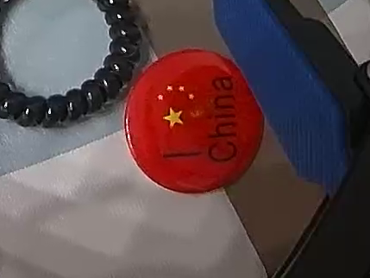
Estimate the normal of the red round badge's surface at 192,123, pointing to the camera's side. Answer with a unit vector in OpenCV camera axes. (0.29, -0.17, -0.94)
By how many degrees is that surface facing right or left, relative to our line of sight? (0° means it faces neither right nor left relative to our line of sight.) 18° right.
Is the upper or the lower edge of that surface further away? The upper edge.
